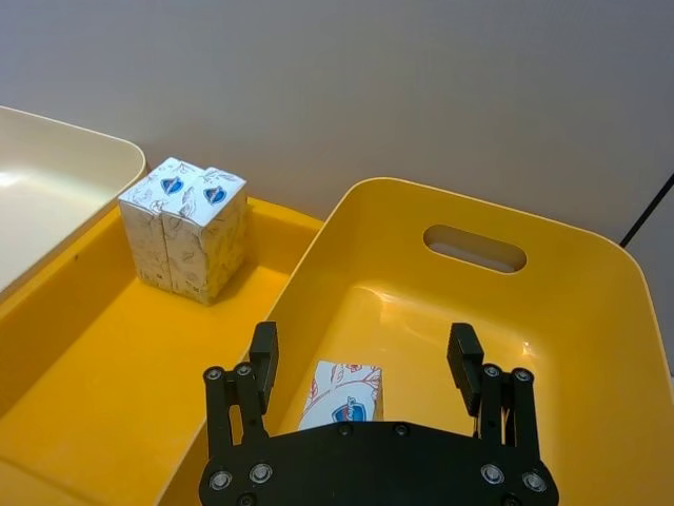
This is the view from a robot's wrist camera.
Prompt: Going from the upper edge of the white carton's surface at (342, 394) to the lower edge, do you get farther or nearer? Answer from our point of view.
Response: Nearer.

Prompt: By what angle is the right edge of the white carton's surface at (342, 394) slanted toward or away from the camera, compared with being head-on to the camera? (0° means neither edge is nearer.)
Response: 0 deg.

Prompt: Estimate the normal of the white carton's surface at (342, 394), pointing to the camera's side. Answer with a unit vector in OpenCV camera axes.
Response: (-0.01, -0.72, -0.69)

